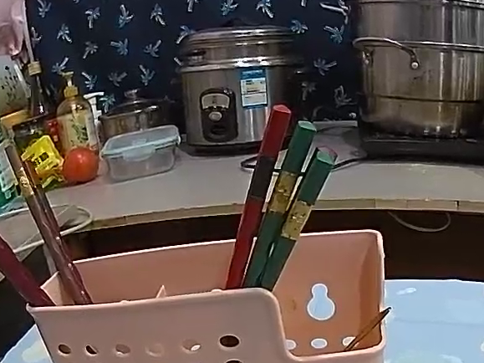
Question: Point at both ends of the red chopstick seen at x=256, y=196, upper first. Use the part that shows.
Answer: x=283, y=105 and x=231, y=289

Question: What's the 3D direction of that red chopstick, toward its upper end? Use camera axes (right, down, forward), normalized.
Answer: (0.22, -0.90, -0.38)

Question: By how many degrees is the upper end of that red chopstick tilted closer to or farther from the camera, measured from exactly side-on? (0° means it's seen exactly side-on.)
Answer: closer by 24°

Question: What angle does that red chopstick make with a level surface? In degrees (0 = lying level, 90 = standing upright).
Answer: 68°

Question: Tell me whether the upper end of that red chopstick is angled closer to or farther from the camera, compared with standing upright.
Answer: closer

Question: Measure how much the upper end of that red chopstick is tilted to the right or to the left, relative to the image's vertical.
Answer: right by 16°

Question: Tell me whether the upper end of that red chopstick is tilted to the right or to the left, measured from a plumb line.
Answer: right

